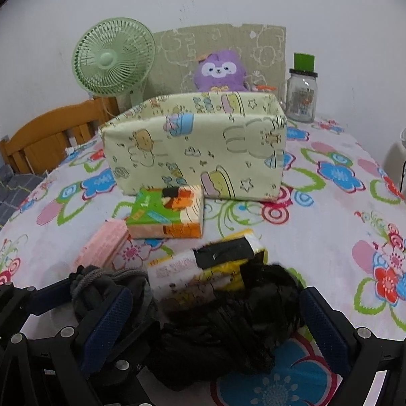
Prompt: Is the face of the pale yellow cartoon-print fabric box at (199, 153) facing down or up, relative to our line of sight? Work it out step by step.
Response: Normal (right, down, forward): [-0.19, 0.65, -0.74]
Result: Down.

